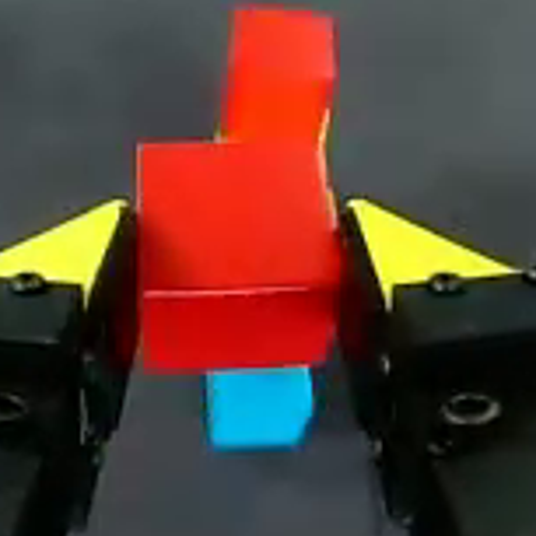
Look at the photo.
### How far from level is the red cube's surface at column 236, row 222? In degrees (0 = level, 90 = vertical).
5°

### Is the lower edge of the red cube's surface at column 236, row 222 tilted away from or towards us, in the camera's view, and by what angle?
37° towards us

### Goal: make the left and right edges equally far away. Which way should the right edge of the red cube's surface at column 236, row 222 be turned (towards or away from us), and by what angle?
turn it 1° towards us

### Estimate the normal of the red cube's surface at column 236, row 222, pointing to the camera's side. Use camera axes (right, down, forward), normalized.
(0.04, -0.54, -0.84)

